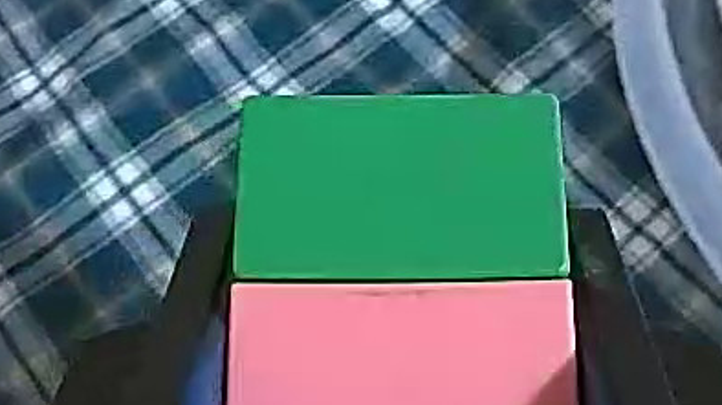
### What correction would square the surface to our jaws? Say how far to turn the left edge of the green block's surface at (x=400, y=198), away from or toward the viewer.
0°.

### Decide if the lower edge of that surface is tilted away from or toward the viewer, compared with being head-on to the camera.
Toward the viewer.

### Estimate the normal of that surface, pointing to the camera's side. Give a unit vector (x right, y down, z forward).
x=-0.02, y=-0.41, z=-0.91

